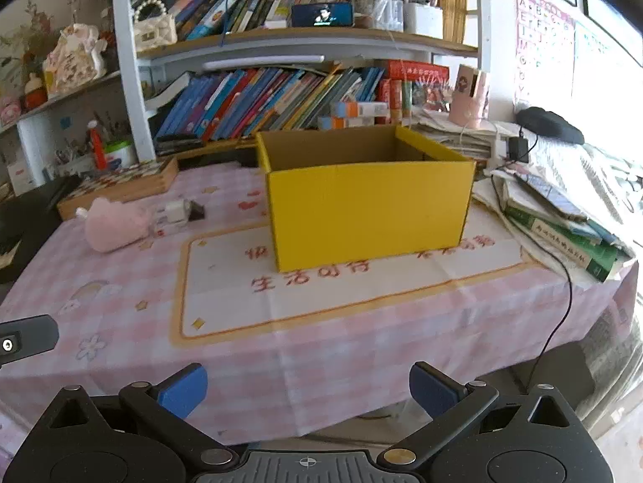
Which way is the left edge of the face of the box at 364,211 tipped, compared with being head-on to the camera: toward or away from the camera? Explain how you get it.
Normal (right, down, forward): x=0.23, y=0.52, z=-0.82
Result: Toward the camera
